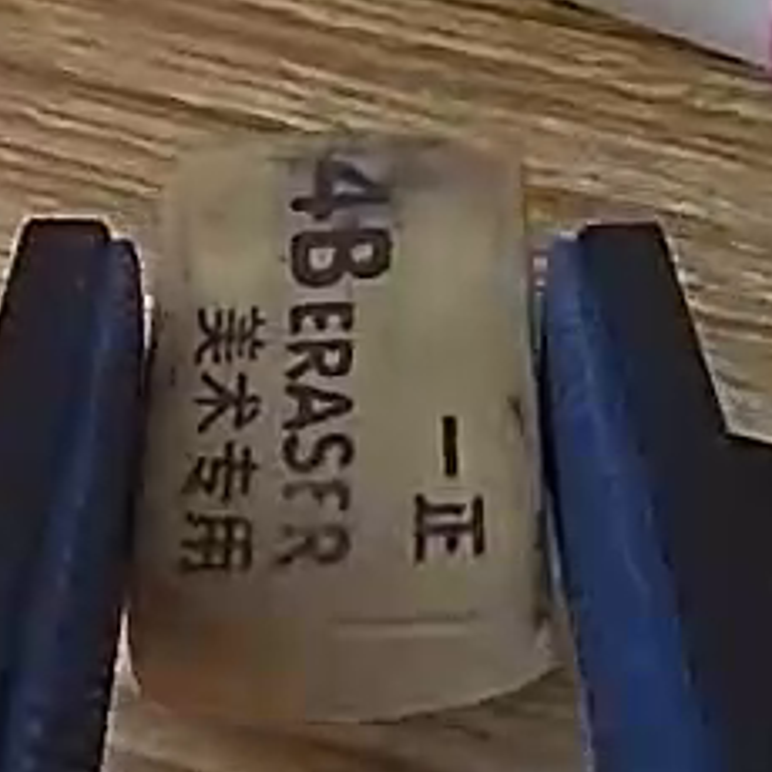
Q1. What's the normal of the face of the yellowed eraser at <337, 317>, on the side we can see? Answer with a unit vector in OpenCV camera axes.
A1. [0.13, -0.49, -0.86]

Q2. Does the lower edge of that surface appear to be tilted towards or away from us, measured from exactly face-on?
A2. towards

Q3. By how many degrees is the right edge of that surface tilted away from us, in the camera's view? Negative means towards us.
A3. 8

